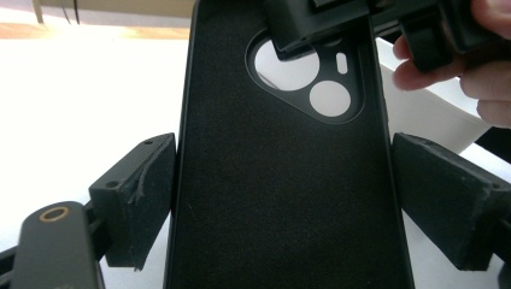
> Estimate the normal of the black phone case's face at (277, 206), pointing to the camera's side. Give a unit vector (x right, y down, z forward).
[0.00, -0.38, -0.93]
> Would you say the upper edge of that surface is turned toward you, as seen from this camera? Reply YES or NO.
NO
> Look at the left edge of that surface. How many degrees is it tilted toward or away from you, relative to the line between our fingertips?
0°
